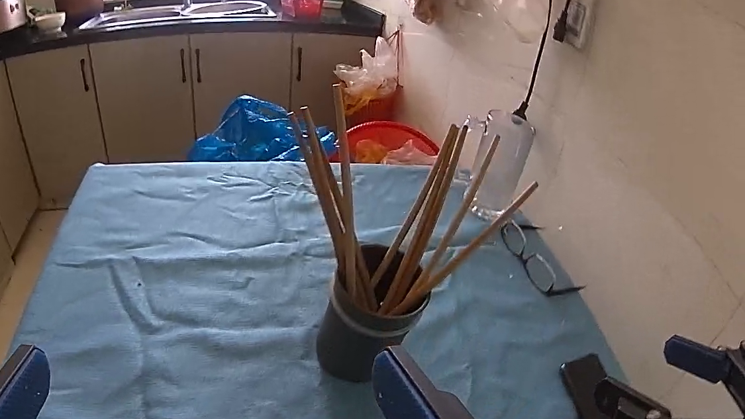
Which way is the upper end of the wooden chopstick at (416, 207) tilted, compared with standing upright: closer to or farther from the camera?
farther
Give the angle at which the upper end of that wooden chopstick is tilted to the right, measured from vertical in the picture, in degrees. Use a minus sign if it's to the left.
27
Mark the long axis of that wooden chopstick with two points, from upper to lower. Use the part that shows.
(455, 126) and (372, 286)
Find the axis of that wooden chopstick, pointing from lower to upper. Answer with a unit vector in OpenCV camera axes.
[0.48, -0.88, -0.02]
